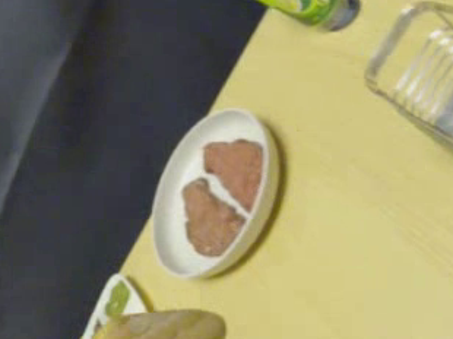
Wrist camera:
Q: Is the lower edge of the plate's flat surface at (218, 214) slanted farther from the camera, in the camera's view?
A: no
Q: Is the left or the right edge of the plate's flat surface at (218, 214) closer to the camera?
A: right
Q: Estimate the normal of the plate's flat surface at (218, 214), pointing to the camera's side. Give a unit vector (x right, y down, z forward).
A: (-0.77, -0.33, -0.55)
